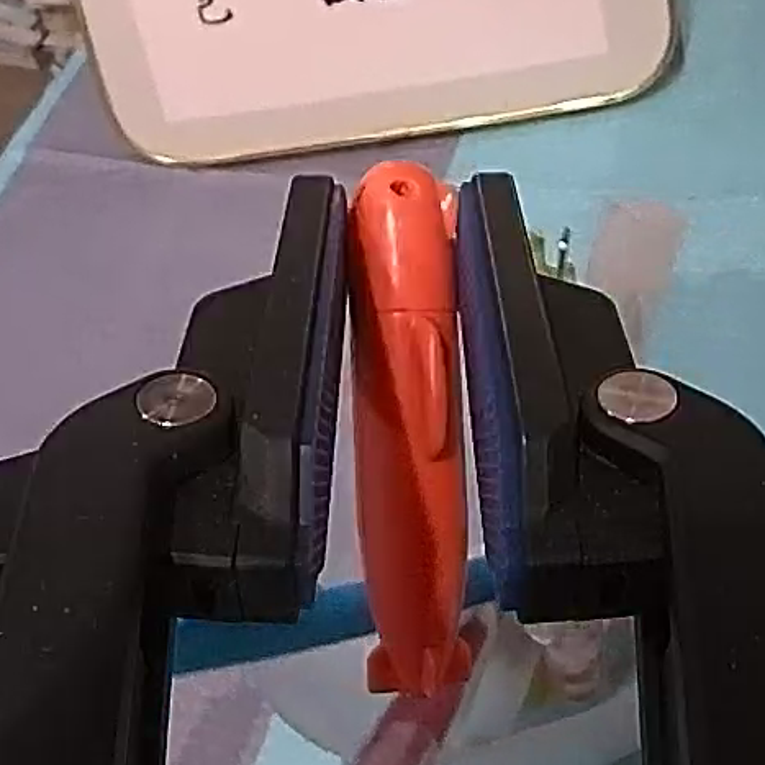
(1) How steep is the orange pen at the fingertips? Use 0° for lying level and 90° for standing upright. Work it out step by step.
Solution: Ends: upper <399, 161>; lower <422, 694>
Axis, lower to upper (right, down, forward): (-0.04, -0.99, -0.14)
Up: (-0.26, -0.45, -0.85)
Result: 35°
